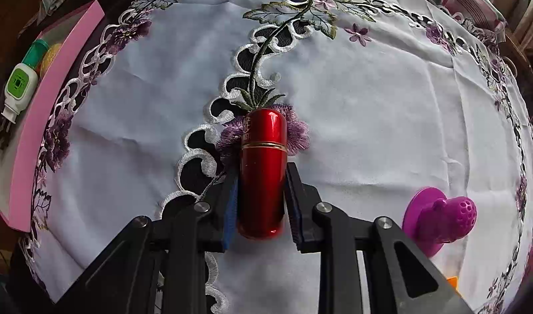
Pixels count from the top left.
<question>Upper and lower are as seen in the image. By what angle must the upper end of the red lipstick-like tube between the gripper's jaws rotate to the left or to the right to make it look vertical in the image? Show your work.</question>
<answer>Ends: upper x=265, y=108; lower x=258, y=239
Result: Turn it 3° to the left</answer>
